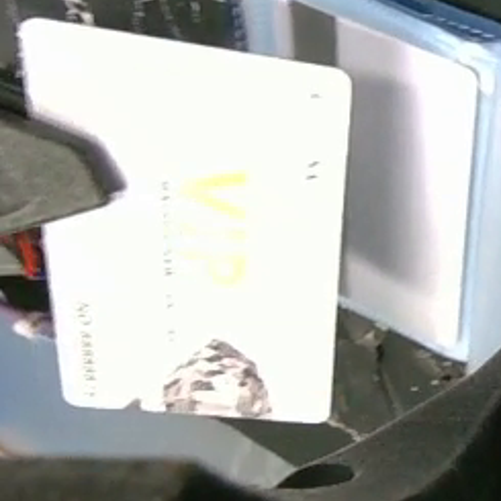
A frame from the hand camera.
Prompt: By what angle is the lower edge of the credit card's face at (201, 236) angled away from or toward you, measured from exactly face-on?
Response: 29° away from me

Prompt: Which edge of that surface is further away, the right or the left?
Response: the left edge

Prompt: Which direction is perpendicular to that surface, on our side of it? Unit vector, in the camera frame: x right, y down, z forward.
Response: [-0.24, 0.49, -0.84]

